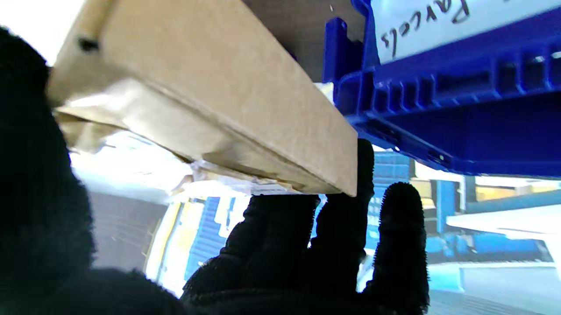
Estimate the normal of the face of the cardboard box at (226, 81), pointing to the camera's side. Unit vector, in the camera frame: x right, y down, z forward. x=0.75, y=-0.05, z=-0.66
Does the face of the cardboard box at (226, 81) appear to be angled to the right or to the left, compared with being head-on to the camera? right
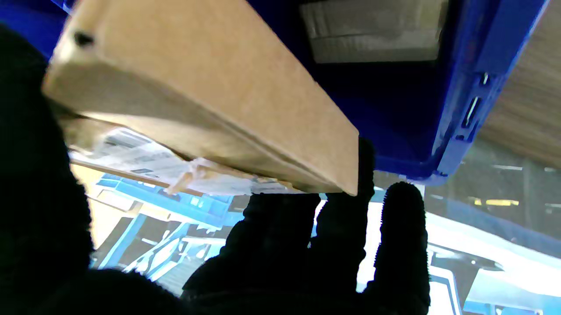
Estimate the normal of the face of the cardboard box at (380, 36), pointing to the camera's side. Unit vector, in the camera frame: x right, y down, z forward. x=-0.33, y=0.89, z=-0.32
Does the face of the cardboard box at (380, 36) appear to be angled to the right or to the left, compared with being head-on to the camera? left
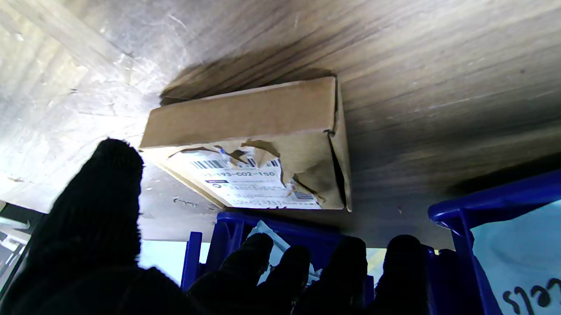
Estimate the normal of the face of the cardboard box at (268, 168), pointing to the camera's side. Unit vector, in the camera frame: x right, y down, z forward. x=-0.09, y=0.85, z=-0.52
